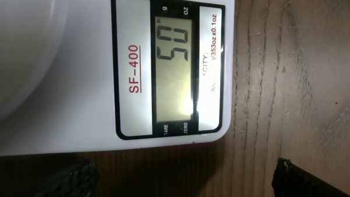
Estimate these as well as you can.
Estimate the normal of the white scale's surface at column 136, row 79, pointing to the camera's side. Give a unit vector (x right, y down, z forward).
x=0.21, y=0.09, z=-0.97
